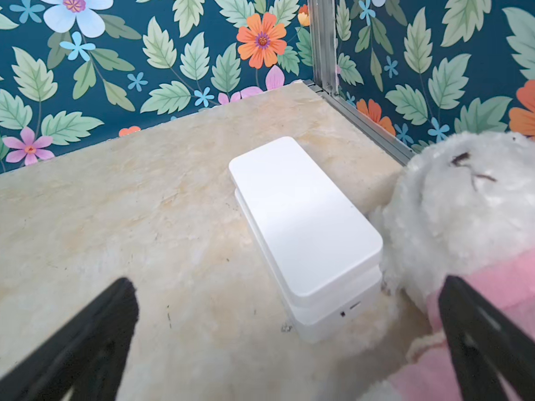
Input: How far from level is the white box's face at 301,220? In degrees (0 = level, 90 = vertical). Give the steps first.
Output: Normal (right, down, forward): [-0.14, -0.71, -0.69]
Up: [-0.14, -0.73, -0.66]
Result: 2°.
